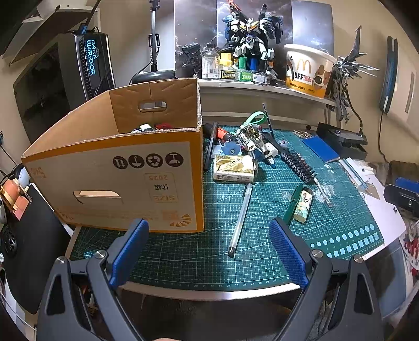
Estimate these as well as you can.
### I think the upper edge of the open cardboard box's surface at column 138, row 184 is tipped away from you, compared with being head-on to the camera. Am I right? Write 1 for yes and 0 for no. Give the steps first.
Normal (right, down, forward): (0.06, 0.64, -0.76)
Result: 0

